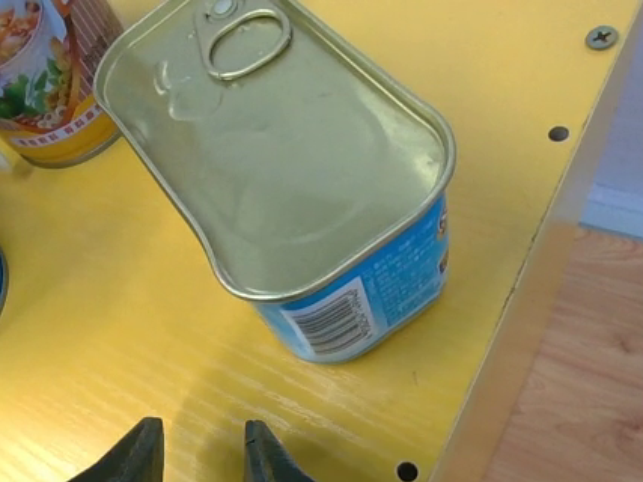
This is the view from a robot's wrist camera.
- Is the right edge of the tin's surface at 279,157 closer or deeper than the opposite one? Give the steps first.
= Normal (right, down, forward): [-0.21, -0.51, -0.84]
Result: closer
